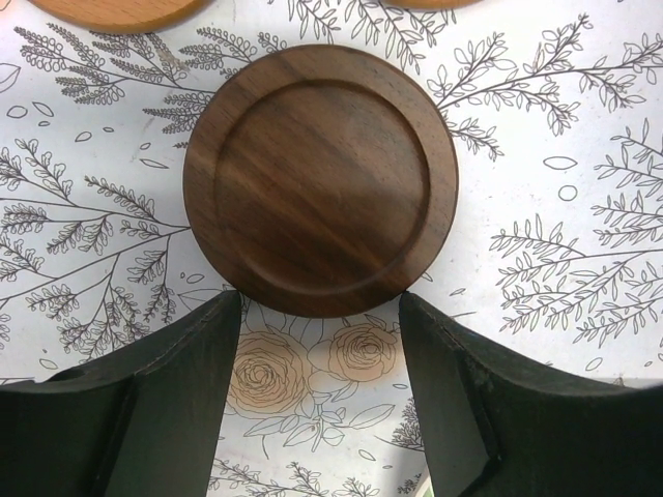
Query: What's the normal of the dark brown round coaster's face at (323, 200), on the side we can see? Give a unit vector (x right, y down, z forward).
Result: (0.03, 0.30, -0.95)
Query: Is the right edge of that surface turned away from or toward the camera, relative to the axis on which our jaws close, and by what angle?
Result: away by 1 degree
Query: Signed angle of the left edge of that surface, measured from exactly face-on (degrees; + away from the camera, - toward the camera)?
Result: -1
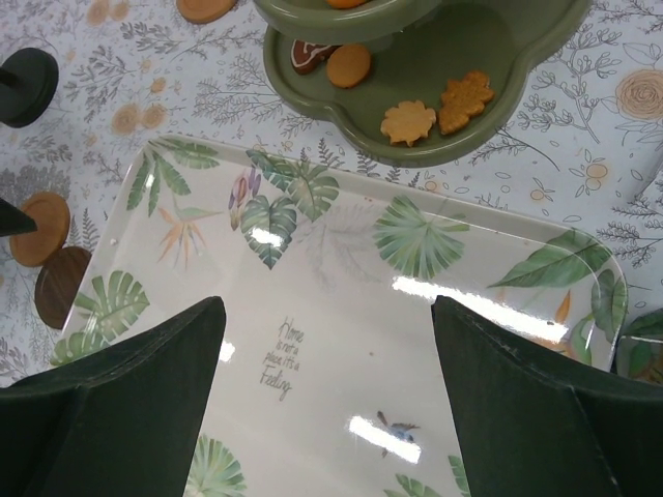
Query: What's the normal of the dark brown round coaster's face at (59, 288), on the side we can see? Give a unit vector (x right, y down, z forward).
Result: (-0.33, -0.22, -0.92)
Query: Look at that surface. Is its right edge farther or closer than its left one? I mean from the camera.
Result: closer
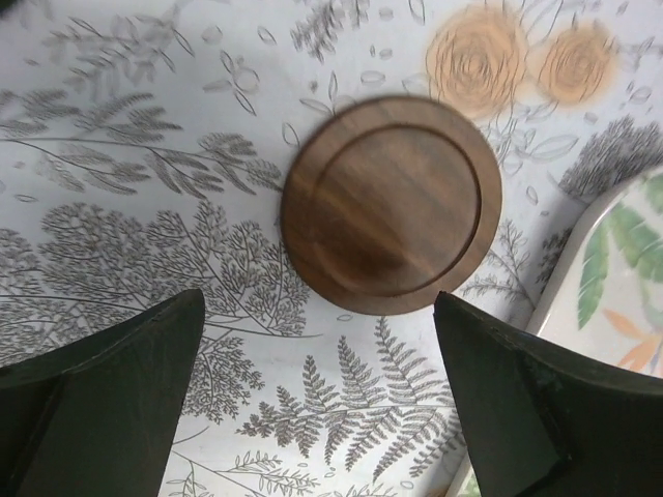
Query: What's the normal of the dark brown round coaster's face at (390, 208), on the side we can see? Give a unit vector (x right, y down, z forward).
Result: (0.18, 0.33, -0.93)
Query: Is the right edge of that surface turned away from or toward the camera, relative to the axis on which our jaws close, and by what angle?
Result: away by 10 degrees
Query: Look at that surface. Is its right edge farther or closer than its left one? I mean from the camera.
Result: farther
